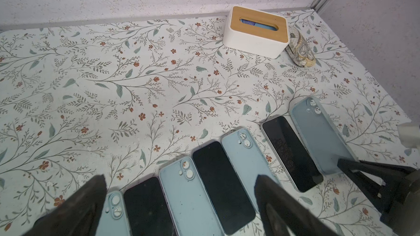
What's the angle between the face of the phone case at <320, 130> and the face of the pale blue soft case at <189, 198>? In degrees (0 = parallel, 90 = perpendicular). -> 83°
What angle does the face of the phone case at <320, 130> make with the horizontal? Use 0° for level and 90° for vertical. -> 83°
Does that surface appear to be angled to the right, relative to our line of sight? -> Nope
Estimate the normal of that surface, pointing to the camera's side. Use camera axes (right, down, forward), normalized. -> [-0.93, -0.06, -0.36]
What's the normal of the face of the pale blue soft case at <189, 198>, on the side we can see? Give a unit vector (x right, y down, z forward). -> [0.23, -0.36, -0.90]
